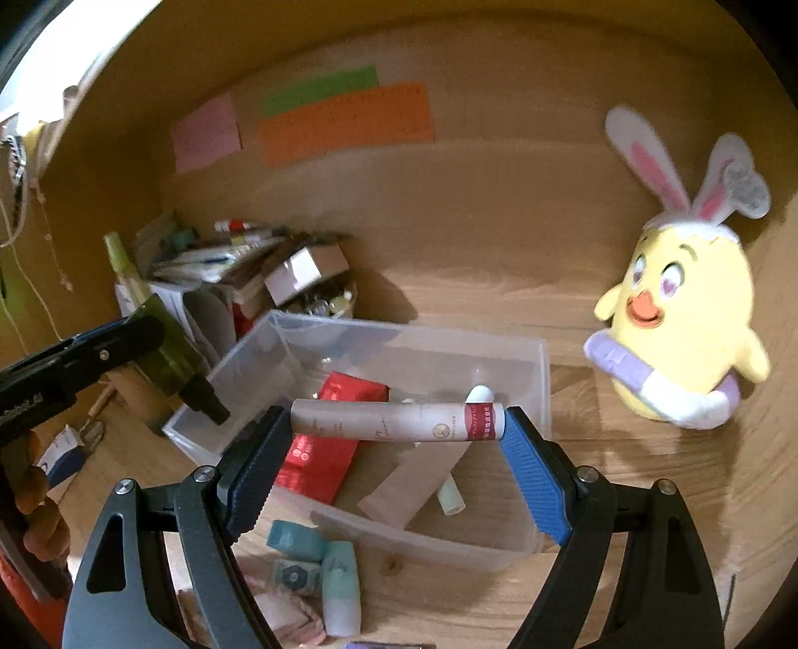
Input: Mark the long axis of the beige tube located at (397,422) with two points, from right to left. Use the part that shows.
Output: (504,421) and (290,416)
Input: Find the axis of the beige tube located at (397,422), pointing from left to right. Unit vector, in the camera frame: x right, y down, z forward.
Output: [1.00, 0.01, -0.03]
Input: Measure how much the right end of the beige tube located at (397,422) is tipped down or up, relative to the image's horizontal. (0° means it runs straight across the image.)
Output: 1° down.
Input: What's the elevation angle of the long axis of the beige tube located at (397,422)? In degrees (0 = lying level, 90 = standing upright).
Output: 7°.
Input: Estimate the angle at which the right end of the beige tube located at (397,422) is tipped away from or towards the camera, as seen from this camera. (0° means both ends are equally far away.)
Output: 2° towards.
